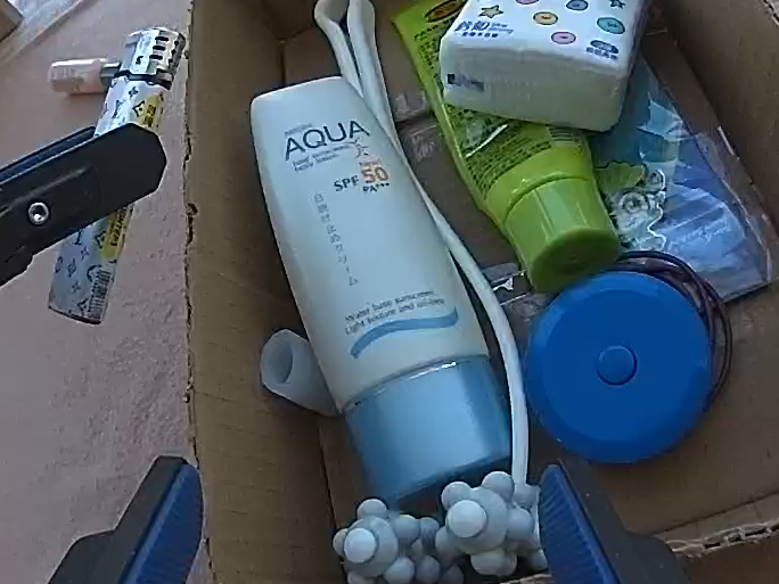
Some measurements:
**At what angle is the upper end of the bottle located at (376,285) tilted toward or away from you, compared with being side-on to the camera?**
28° away from me.

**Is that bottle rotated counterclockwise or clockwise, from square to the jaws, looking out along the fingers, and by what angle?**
25° counterclockwise.

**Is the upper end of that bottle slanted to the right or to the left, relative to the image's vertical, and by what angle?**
21° to the left.

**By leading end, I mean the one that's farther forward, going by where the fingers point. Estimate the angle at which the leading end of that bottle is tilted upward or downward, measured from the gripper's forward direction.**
49° upward.

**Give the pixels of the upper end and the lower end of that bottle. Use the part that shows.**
(295,81) and (456,490)

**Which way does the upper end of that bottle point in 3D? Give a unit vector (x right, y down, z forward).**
[-0.34, -0.85, 0.41]

